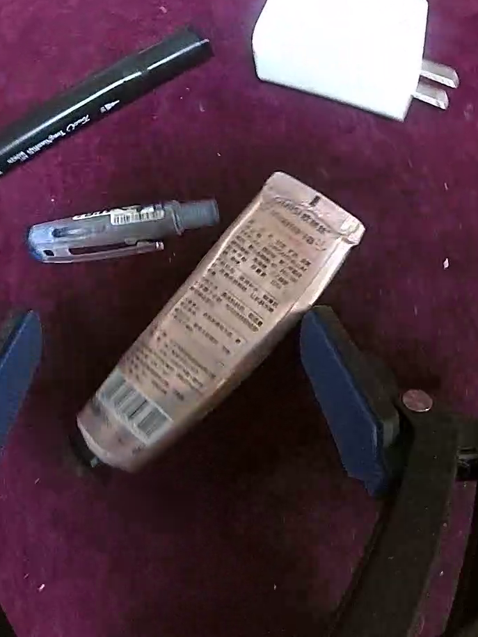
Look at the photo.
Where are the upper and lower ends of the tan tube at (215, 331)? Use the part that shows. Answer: (328, 194) and (92, 457)
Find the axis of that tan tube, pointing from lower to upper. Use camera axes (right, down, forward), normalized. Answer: [0.65, -0.76, 0.02]
